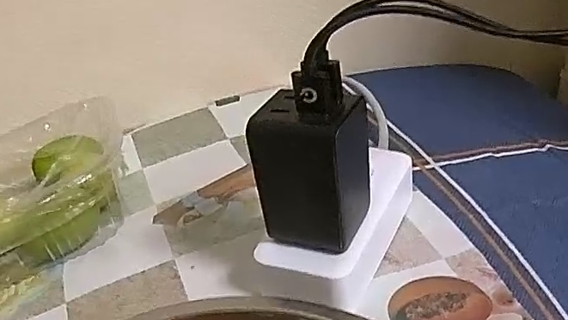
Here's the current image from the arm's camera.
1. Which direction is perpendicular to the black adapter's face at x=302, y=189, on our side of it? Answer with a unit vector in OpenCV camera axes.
[-0.36, 0.53, -0.77]
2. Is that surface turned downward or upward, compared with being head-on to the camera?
Down.
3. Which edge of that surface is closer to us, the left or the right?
Right.
